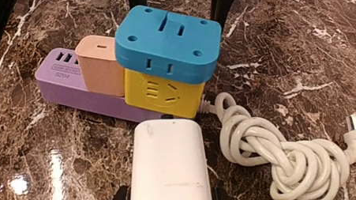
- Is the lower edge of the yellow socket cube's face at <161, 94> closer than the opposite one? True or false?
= False.
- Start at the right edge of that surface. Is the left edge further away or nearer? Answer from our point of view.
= Further away.
